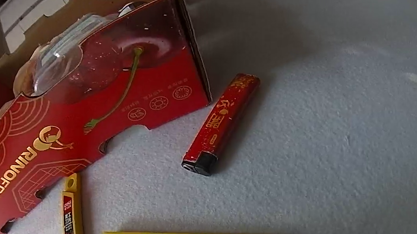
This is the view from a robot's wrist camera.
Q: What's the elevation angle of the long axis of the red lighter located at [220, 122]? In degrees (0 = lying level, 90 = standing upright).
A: 0 degrees
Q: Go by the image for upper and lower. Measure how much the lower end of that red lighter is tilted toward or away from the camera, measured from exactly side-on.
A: 29 degrees toward
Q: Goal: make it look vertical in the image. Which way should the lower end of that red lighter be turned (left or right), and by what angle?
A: turn it 31 degrees right
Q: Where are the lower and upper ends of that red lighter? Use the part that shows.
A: [193, 172] and [251, 74]
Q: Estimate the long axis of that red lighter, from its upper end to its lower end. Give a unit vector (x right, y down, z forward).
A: (-0.45, 0.77, -0.45)
